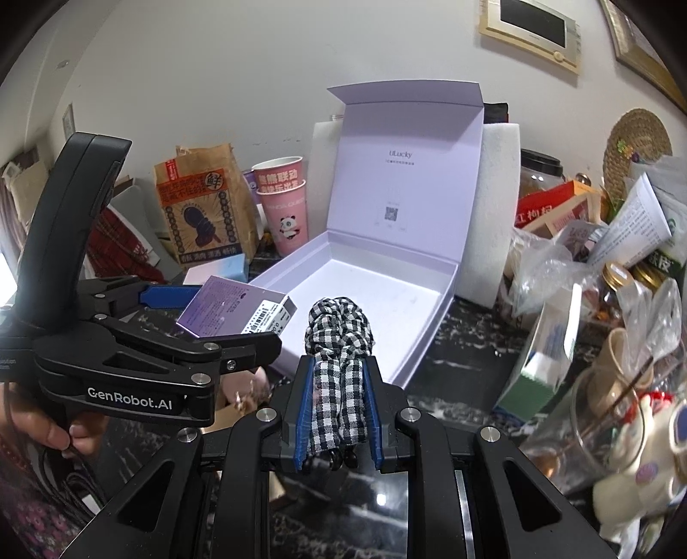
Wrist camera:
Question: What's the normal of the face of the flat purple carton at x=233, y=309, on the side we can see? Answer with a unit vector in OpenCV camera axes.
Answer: x=-0.28, y=-0.65, z=-0.71

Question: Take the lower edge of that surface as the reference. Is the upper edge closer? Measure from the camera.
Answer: No

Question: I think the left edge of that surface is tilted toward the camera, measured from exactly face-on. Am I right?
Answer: No

